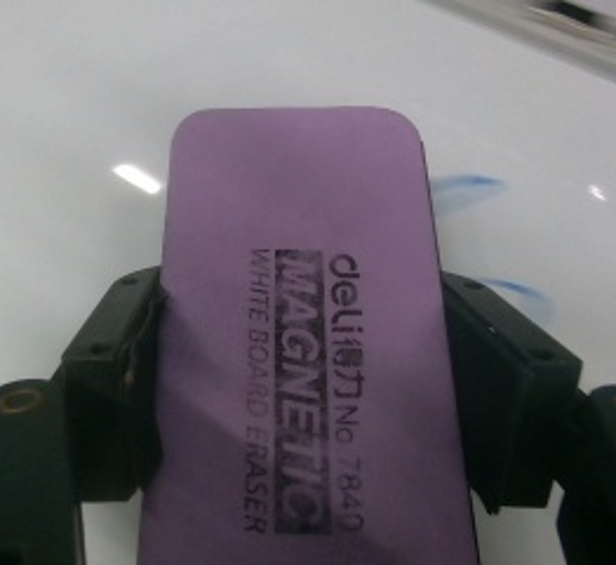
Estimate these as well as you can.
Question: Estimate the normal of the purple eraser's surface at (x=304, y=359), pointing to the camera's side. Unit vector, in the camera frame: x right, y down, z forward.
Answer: x=0.07, y=-0.28, z=-0.96

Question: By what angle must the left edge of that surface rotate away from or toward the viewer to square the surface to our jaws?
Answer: Turn it toward the viewer by 3°.

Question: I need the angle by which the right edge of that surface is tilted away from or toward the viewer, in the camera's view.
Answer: Away by 4°.

